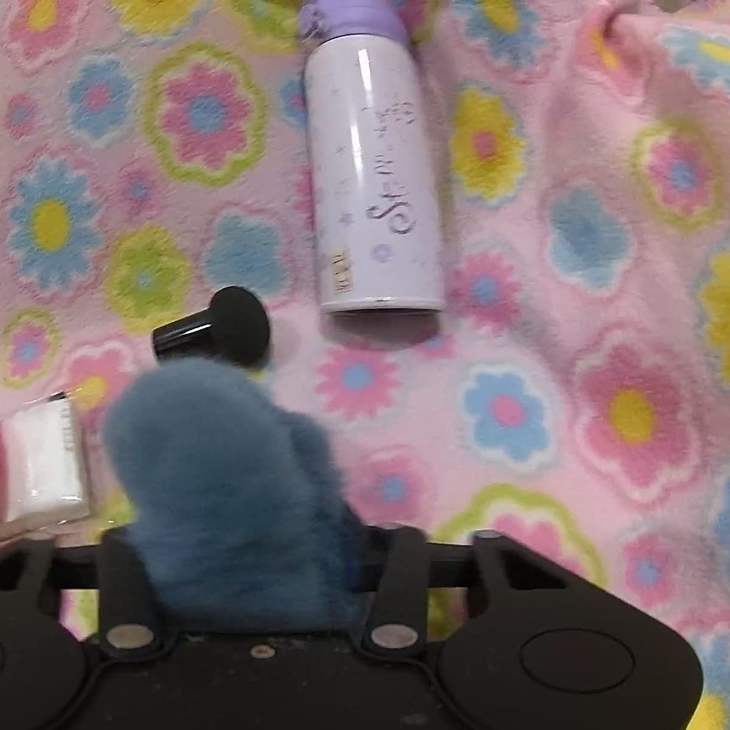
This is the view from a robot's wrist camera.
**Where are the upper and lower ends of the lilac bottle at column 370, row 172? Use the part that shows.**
column 351, row 34 and column 381, row 313

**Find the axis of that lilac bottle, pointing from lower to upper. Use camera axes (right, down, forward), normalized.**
(-0.02, -1.00, -0.02)

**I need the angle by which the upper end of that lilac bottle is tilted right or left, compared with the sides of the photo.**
6 degrees left

